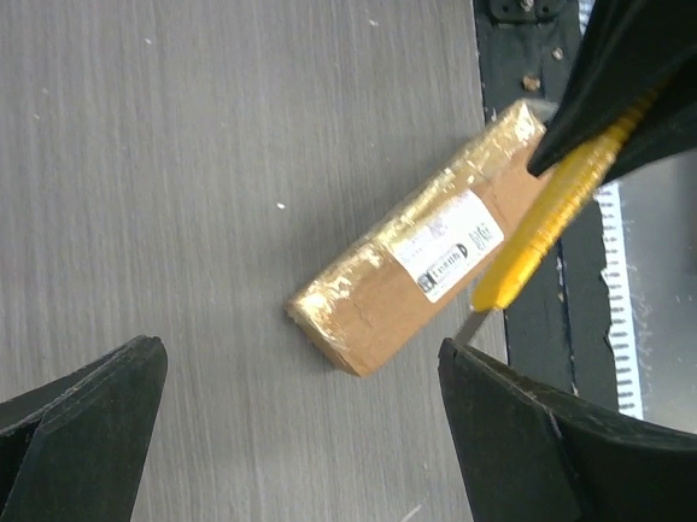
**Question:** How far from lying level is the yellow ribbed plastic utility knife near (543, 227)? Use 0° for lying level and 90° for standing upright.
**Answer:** 21 degrees.

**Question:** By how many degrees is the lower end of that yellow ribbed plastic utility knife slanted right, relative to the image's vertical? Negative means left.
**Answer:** -38

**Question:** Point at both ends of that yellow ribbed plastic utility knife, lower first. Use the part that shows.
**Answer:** (455, 340) and (651, 86)

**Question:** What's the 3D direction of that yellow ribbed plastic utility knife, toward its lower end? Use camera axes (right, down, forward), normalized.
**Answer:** x=-0.55, y=0.82, z=0.14

